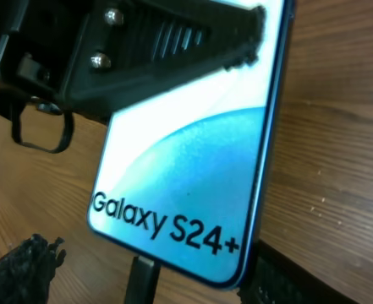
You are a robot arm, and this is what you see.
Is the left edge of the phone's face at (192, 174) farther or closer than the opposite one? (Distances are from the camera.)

farther

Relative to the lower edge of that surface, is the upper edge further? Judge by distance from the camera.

yes

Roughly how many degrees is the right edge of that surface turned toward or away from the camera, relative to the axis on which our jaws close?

37 deg toward

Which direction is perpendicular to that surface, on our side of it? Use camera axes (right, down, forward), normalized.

x=-0.51, y=-0.24, z=-0.83

